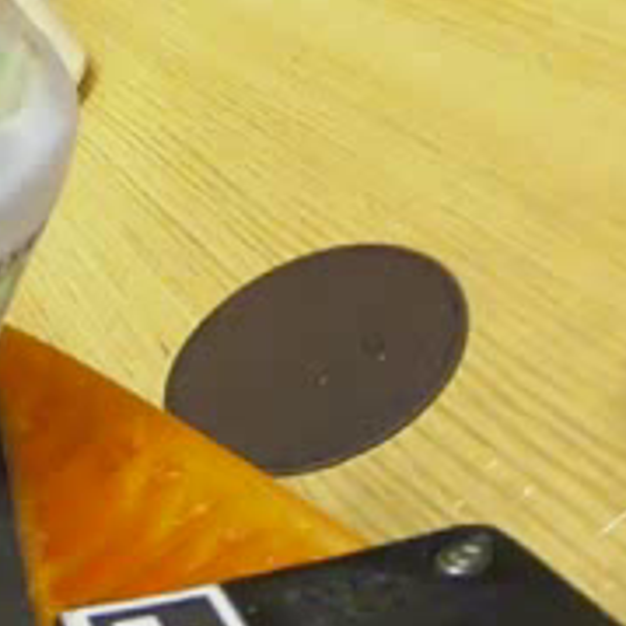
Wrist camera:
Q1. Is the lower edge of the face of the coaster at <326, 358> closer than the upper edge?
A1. Yes

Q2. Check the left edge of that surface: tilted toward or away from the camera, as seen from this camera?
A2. Away from the camera

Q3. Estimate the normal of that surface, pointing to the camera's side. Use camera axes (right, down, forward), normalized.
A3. (-0.31, -0.52, -0.80)

